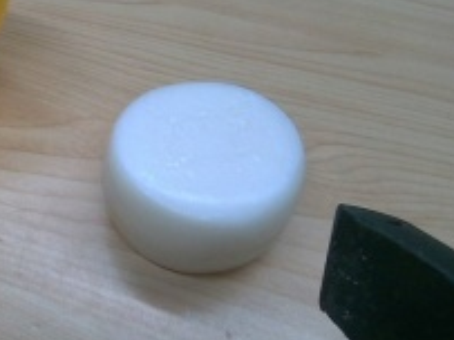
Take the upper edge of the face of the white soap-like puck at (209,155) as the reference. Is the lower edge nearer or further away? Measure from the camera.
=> Nearer
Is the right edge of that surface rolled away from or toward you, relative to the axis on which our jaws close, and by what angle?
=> Toward me by 1 degree
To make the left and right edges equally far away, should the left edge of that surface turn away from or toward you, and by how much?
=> Turn it away from me by 12 degrees
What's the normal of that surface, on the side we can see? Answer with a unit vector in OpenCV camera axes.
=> [0.19, -0.62, -0.76]
